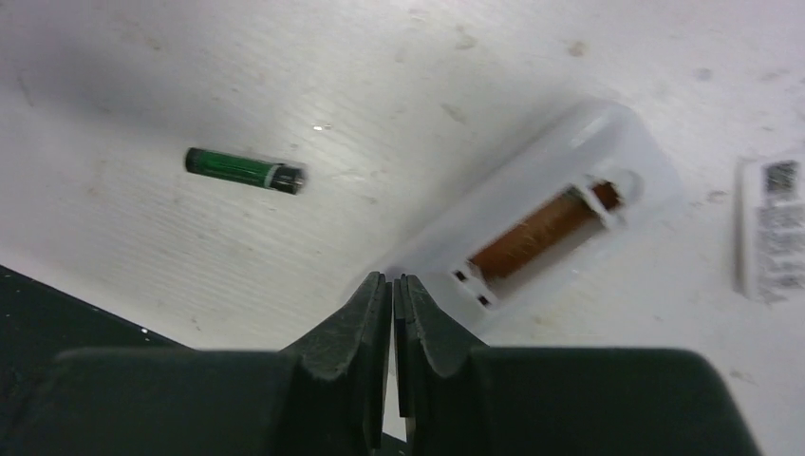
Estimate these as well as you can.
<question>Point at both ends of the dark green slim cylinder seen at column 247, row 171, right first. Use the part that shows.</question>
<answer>column 304, row 183 and column 185, row 158</answer>
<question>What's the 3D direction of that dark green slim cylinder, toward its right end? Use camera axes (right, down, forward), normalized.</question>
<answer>x=0.98, y=0.20, z=0.01</answer>
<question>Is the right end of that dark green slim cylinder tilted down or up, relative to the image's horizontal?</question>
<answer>Down</answer>
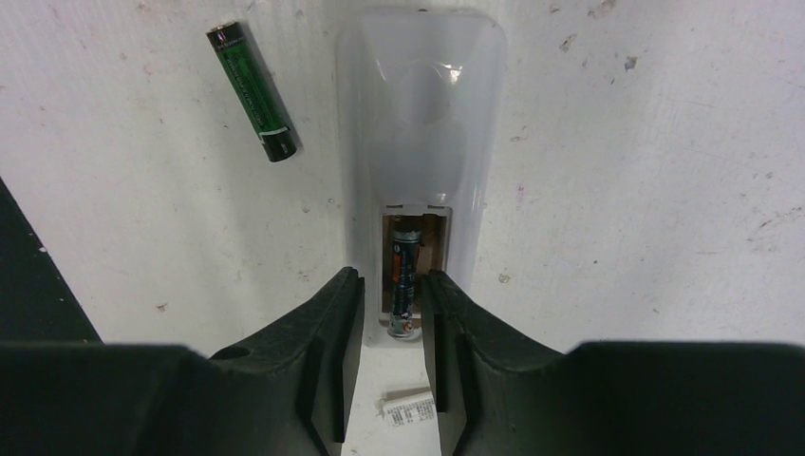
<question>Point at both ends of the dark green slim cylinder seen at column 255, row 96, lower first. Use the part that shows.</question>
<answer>column 287, row 158 and column 219, row 27</answer>
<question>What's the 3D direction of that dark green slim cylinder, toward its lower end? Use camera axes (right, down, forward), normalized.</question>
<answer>x=0.31, y=0.79, z=0.53</answer>
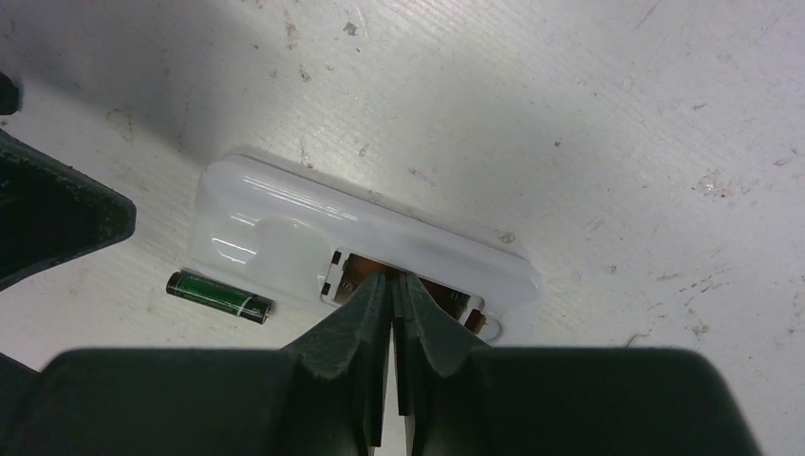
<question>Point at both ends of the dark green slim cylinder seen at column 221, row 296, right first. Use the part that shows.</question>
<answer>column 270, row 313 and column 169, row 279</answer>
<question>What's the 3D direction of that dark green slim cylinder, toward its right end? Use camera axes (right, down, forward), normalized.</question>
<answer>x=0.95, y=0.32, z=0.03</answer>
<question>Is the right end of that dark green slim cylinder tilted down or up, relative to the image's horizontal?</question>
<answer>Down</answer>
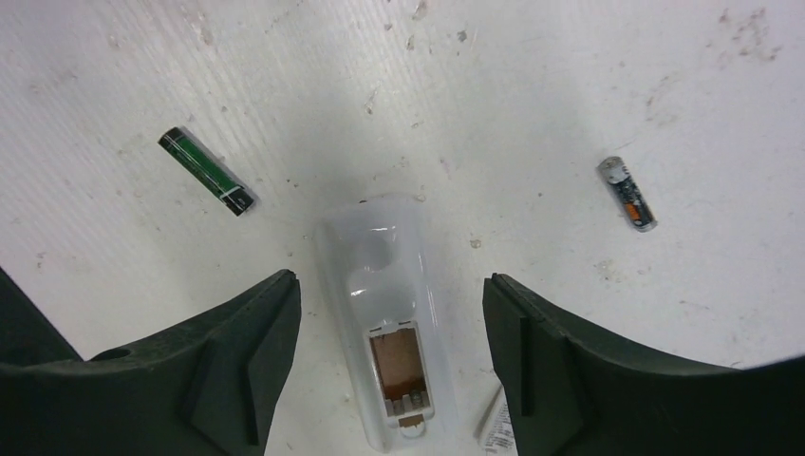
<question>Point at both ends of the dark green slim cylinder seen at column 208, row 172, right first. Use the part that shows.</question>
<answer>column 247, row 209 and column 165, row 133</answer>
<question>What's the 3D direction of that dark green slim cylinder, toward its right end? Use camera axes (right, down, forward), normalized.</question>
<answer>x=0.65, y=0.69, z=0.32</answer>
